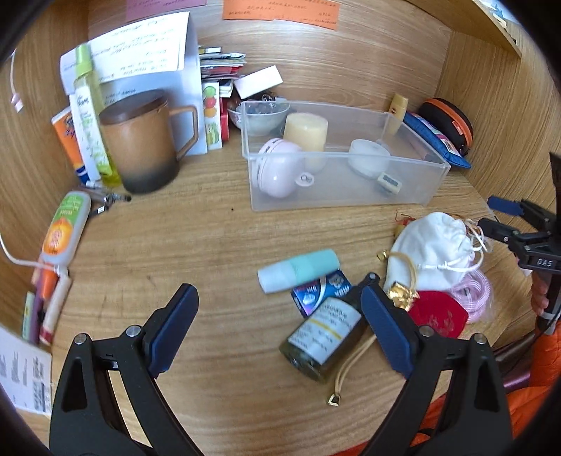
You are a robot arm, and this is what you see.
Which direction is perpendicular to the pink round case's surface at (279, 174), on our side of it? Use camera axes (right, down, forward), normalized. x=0.15, y=0.82, z=-0.56
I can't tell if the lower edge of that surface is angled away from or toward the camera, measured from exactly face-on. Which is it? Away from the camera
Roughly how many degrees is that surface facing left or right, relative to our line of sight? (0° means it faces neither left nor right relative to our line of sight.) Right by 11 degrees
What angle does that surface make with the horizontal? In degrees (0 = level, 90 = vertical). 85 degrees
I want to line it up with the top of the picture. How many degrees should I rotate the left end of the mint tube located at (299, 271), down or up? Turn it up by 18 degrees
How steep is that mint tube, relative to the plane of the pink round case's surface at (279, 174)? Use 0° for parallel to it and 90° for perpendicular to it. 13 degrees
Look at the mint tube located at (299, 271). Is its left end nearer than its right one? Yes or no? Yes
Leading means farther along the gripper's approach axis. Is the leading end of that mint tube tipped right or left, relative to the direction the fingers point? Right
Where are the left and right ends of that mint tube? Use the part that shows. (259, 283) and (338, 258)
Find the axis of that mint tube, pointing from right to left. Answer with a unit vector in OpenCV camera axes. x=-0.92, y=0.22, z=-0.31
